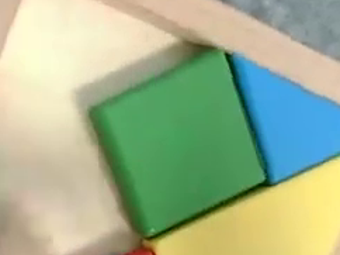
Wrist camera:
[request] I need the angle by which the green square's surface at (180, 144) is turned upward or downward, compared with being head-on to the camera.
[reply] upward by 3°
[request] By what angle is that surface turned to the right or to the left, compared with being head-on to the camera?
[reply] to the right by 22°
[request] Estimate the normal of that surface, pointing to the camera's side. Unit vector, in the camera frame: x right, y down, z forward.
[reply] x=0.35, y=-0.08, z=-0.93
